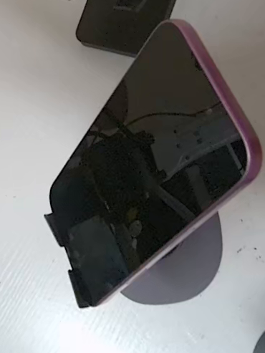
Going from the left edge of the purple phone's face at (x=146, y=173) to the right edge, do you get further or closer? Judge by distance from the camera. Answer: closer
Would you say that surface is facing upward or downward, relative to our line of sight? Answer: down
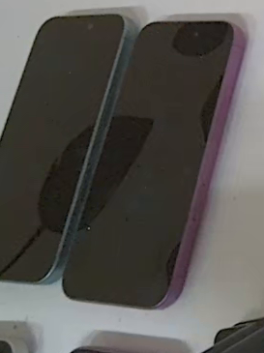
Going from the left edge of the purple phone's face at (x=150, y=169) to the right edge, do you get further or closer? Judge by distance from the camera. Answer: closer
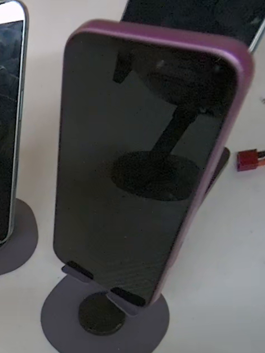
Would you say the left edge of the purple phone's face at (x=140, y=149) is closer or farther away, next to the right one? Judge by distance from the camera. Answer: farther away
